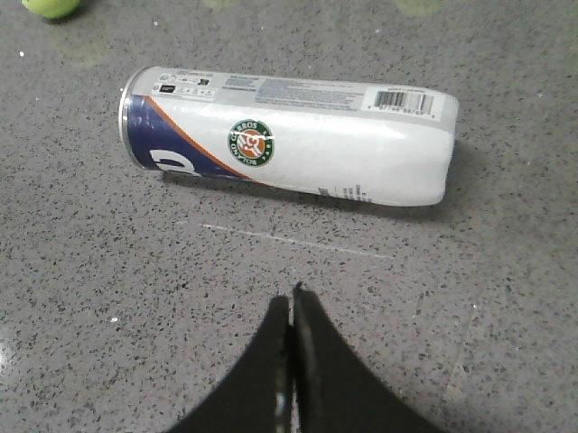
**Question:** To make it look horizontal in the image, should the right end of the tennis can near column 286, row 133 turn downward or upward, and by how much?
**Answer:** Turn it up by 8°.

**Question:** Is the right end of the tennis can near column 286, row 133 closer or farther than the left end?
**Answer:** Closer.

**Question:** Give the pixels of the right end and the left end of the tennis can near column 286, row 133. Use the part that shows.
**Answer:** column 451, row 157 and column 119, row 108

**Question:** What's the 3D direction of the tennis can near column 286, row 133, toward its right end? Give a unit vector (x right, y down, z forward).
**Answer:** x=0.96, y=0.19, z=-0.23

